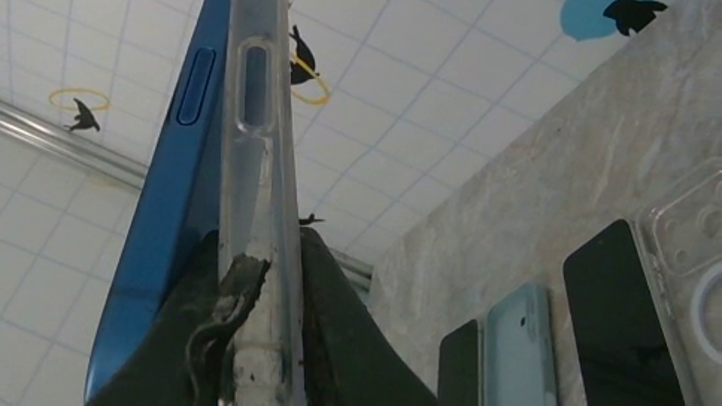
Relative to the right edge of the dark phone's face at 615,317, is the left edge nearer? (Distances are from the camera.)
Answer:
Nope.
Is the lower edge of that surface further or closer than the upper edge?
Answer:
Closer.
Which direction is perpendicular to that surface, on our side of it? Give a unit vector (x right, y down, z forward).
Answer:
x=-0.90, y=-0.36, z=-0.27
